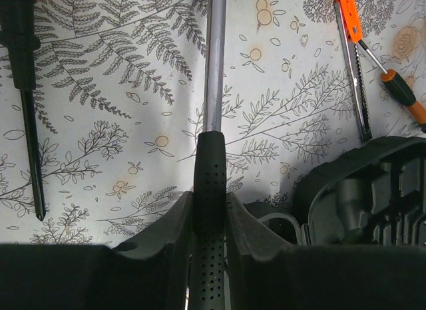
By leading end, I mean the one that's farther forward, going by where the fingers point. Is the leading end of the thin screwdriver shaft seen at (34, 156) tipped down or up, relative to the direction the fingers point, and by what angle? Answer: 61° up
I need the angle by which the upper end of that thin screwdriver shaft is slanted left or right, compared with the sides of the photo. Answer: 7° left
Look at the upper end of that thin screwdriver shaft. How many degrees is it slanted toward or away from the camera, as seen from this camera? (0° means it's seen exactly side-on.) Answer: 22° toward
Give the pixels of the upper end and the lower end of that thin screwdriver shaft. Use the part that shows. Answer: (26, 91) and (41, 220)
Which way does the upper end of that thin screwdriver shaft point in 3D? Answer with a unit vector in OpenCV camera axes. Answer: (0.14, -0.93, -0.33)
